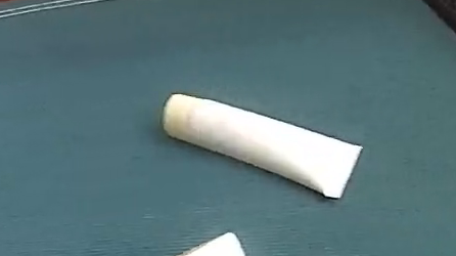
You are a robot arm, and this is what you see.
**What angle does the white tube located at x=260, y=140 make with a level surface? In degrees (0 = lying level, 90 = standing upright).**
8°

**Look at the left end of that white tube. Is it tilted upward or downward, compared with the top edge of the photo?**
up

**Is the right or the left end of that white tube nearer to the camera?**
the right end

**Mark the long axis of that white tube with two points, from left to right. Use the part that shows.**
x=164, y=109 and x=354, y=176

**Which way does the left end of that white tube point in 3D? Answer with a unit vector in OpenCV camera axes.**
[-0.92, -0.27, 0.28]

